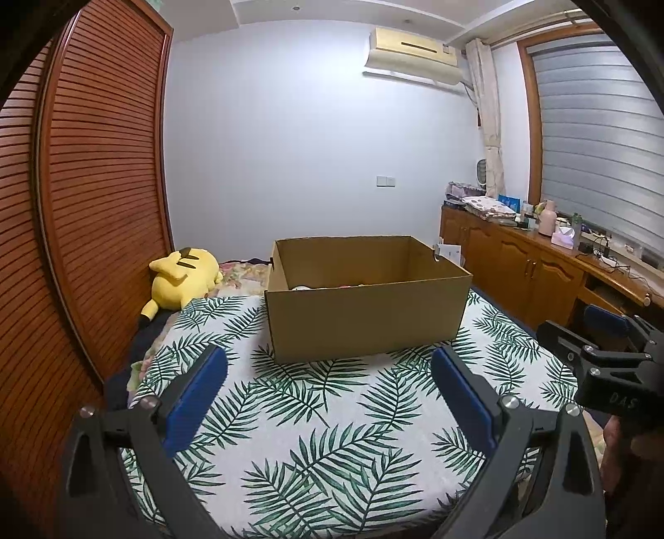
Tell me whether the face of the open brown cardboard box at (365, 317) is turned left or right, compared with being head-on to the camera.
Right.
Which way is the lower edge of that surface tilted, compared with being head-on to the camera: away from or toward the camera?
Away.
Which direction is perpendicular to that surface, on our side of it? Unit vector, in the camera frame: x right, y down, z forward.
[0.17, 0.40, -0.90]
